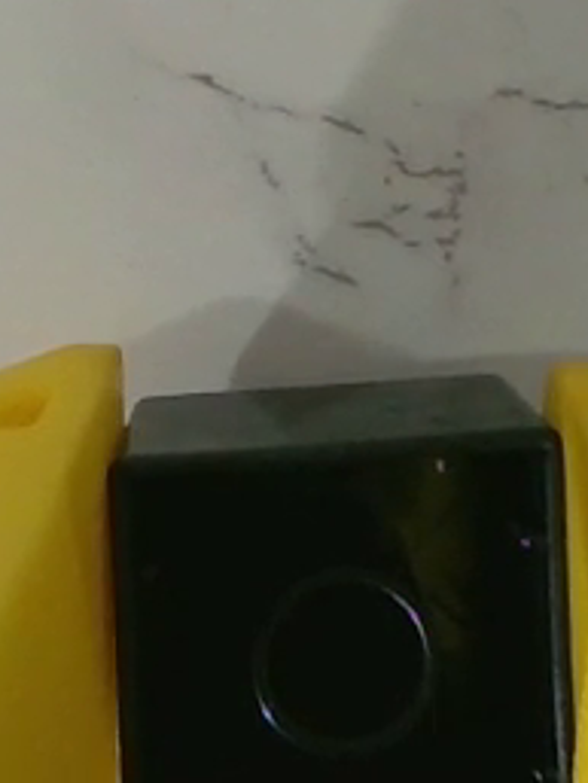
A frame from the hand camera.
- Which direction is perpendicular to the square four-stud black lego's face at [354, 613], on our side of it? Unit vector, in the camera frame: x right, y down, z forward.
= x=0.02, y=0.28, z=-0.96
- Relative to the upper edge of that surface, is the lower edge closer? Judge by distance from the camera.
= no
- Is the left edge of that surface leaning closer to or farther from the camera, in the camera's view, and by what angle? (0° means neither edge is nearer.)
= closer by 5 degrees
